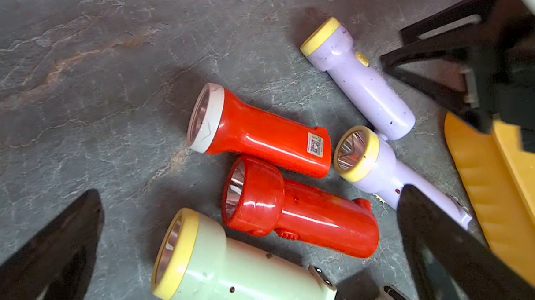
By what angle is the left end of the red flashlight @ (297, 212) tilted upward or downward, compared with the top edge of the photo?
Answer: Up by 18°
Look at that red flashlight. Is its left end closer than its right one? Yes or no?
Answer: Yes
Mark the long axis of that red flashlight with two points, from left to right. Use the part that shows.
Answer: (224, 187) and (379, 239)
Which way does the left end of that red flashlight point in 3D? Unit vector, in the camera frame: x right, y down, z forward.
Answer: x=-0.86, y=-0.29, z=-0.43
